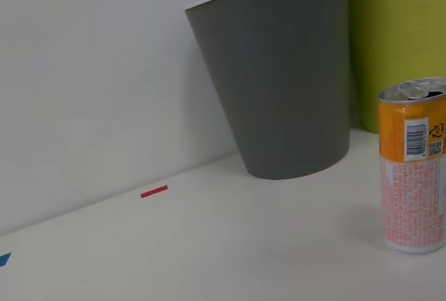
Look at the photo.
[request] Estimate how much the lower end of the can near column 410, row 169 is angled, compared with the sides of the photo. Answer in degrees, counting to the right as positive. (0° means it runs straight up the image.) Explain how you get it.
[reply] Ends: lower column 410, row 252; upper column 409, row 80
Result: 0
